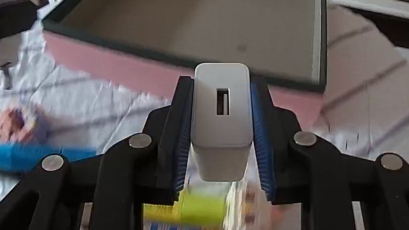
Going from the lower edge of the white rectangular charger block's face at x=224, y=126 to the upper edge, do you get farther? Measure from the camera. Yes.
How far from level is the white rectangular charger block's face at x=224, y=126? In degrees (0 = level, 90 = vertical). 7°.
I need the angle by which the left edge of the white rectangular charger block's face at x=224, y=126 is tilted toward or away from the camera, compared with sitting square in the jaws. Toward by 1°.
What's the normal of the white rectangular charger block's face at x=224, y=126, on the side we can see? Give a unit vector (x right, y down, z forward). x=-0.02, y=-0.45, z=-0.90
